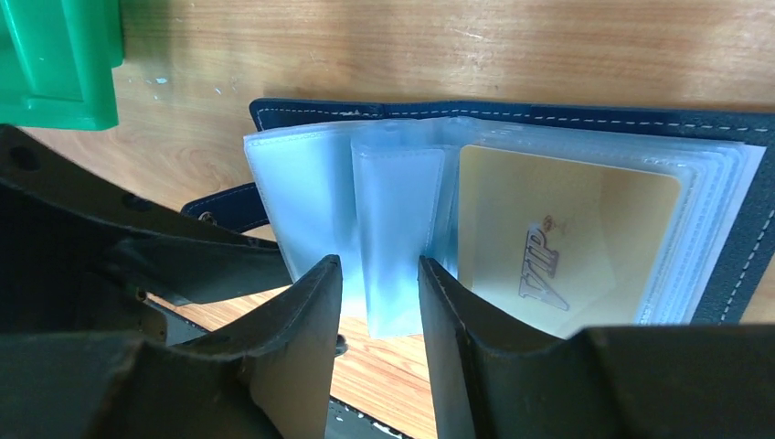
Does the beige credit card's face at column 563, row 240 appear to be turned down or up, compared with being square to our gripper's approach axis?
up

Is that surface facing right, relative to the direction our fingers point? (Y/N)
N

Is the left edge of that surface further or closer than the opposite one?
further

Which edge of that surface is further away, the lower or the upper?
the lower edge

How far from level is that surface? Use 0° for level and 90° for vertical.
2 deg

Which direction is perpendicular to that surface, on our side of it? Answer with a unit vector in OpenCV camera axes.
x=-0.51, y=0.52, z=-0.69

